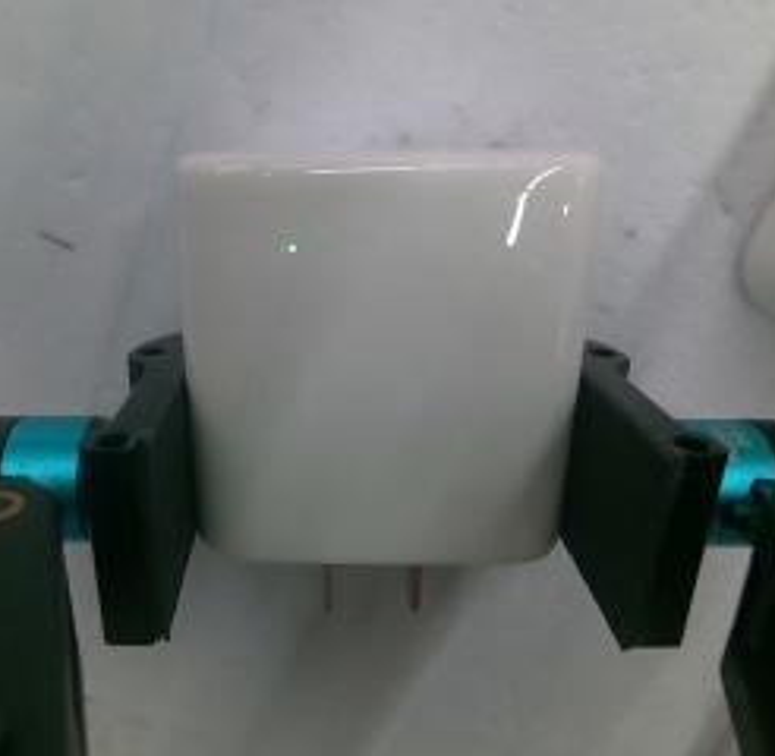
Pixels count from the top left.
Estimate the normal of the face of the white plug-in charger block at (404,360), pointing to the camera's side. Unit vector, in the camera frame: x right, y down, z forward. (0.07, 0.30, -0.95)
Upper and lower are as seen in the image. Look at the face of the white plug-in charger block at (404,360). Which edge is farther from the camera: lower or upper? Lower
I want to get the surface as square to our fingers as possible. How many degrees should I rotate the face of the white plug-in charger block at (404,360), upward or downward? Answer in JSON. {"turn": "none", "degrees": 0}
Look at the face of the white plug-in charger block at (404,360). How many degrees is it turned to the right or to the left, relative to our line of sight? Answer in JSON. {"direction": "right", "degrees": 5}
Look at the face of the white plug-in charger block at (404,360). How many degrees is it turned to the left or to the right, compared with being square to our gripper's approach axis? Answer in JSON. {"direction": "left", "degrees": 2}
